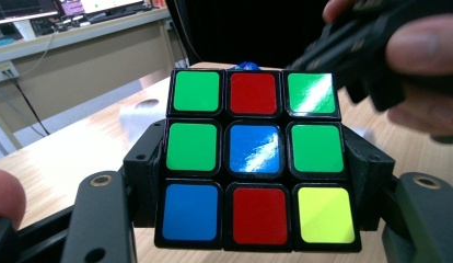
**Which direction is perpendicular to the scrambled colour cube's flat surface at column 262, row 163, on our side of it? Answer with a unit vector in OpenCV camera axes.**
(0.00, -0.40, -0.92)

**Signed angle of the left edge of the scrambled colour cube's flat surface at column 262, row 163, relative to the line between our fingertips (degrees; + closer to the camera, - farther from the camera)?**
-2

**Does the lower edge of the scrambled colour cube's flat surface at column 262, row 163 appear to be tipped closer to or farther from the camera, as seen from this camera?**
Closer

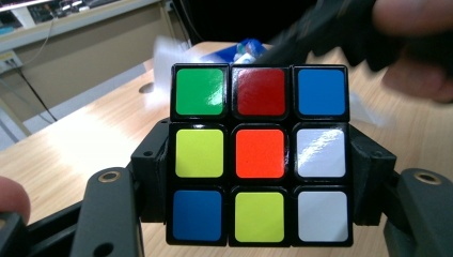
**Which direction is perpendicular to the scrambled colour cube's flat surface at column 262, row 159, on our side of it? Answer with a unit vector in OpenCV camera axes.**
(-0.03, -0.12, -0.99)

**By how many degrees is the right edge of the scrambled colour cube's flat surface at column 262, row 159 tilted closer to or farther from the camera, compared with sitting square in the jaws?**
Closer by 2 deg

